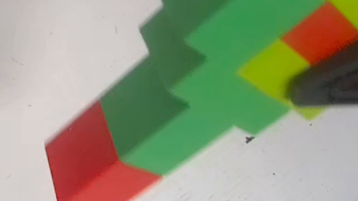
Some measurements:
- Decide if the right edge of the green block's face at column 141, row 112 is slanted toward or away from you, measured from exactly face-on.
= toward me
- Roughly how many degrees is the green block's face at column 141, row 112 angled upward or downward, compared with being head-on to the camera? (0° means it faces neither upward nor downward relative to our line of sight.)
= 8° upward
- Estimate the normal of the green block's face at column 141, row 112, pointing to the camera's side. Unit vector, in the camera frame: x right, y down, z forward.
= x=-0.55, y=-0.12, z=-0.83
